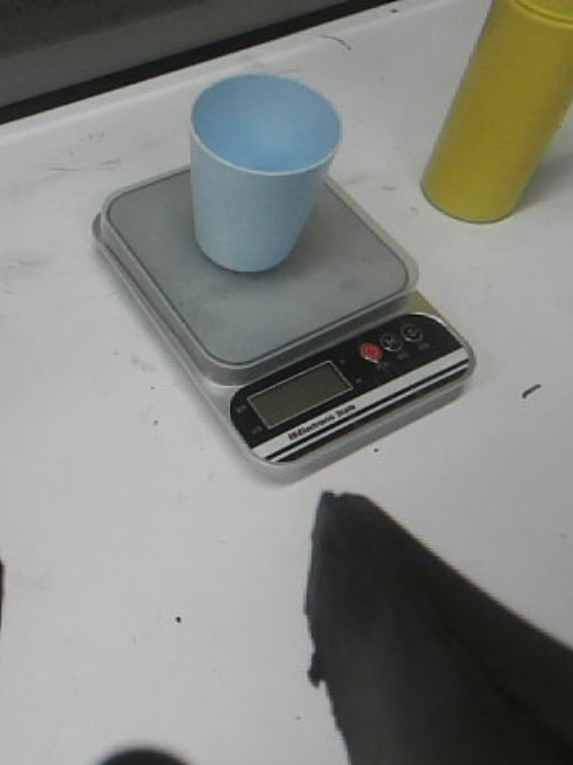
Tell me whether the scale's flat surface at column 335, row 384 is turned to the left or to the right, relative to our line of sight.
Right
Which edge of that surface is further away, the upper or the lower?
Upper
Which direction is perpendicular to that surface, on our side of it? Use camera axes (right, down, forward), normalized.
x=0.23, y=-0.48, z=-0.84
